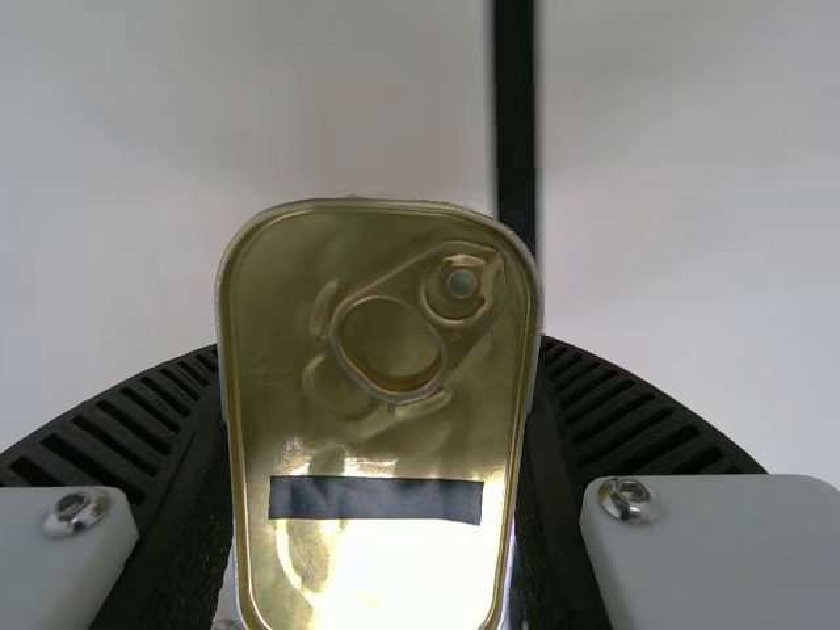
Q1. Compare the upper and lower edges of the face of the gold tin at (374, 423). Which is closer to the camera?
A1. upper

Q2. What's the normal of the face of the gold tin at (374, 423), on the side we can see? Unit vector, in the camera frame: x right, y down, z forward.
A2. x=0.02, y=0.17, z=-0.98

